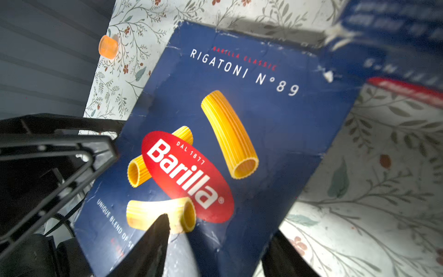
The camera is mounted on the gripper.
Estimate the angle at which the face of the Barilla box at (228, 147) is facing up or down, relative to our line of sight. 12° up
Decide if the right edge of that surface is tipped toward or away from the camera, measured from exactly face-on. toward the camera
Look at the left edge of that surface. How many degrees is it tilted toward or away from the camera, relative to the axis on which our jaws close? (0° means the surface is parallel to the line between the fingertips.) 24° away from the camera
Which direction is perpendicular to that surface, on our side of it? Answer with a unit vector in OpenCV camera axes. x=-0.37, y=-0.25, z=-0.89
